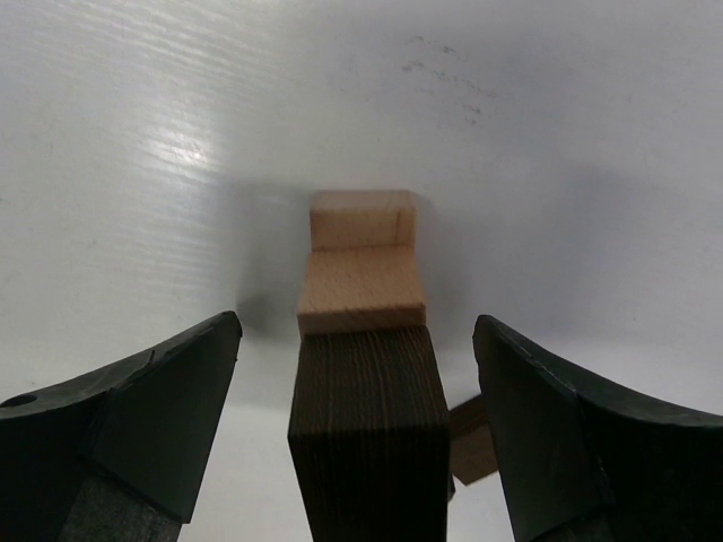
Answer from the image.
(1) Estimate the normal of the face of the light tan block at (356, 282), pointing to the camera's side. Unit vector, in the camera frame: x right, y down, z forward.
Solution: [-0.09, -0.84, -0.53]
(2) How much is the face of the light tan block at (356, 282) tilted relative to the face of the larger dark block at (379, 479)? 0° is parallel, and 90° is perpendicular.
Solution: 83 degrees
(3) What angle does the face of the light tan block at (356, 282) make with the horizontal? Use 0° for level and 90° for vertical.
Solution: 89 degrees
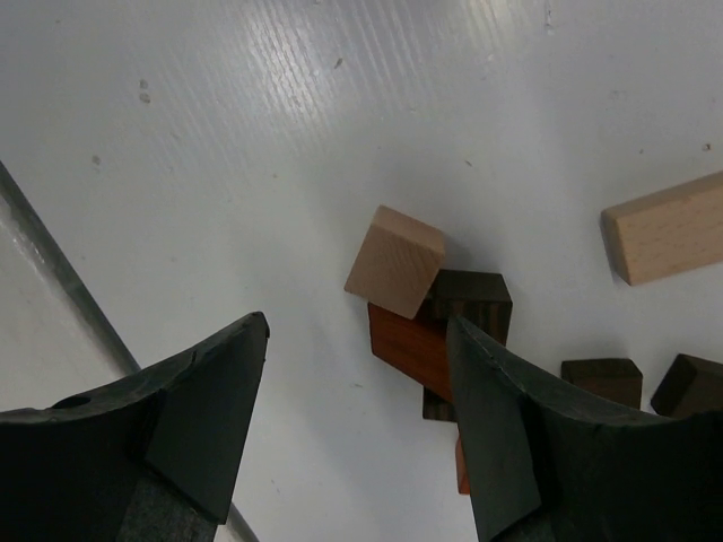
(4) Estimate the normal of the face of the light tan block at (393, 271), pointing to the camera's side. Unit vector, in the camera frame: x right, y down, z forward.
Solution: [-0.15, 0.38, -0.91]
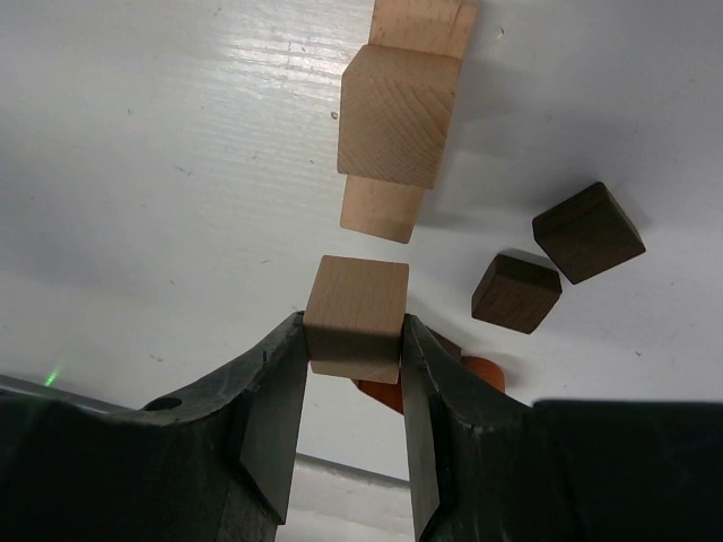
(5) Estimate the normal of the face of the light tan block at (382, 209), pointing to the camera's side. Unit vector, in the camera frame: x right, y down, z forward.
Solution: [-0.21, 0.66, -0.72]
